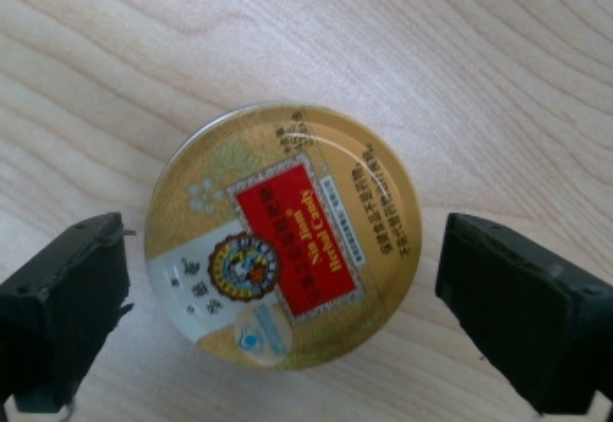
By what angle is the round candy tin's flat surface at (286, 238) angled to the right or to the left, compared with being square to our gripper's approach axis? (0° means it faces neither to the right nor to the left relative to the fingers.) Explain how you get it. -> Normal (right, down, forward): (0.21, 0.23, -0.95)
Fingers: (-0.14, -0.30, 0.94)
Result: right by 4 degrees
